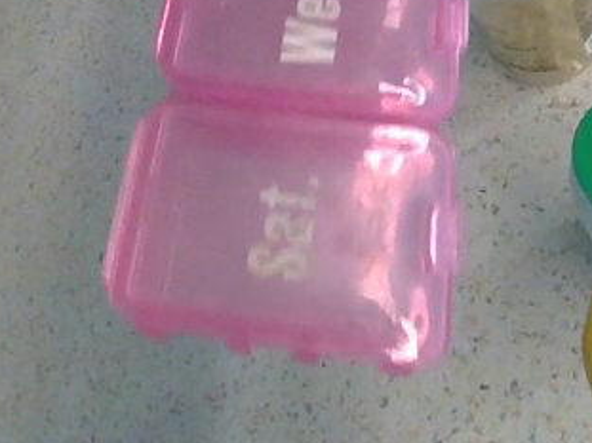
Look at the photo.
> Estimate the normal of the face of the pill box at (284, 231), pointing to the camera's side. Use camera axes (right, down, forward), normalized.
(0.04, -0.24, -0.97)
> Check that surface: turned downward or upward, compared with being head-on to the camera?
upward
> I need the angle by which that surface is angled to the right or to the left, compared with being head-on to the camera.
1° to the right
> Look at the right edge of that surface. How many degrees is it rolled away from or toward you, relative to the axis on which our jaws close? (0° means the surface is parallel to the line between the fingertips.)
0°
